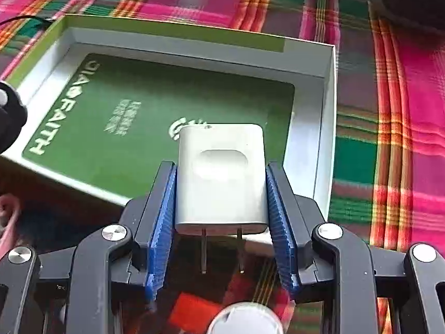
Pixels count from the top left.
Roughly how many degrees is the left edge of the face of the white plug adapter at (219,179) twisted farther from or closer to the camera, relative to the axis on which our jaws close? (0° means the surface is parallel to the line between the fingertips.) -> Farther by 2°
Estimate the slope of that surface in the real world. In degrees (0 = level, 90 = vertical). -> 4°
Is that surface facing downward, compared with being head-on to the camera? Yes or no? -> No
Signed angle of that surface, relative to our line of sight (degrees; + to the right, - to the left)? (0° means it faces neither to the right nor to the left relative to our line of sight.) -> -1
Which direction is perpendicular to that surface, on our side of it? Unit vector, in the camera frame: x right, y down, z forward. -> [-0.01, -0.41, -0.91]
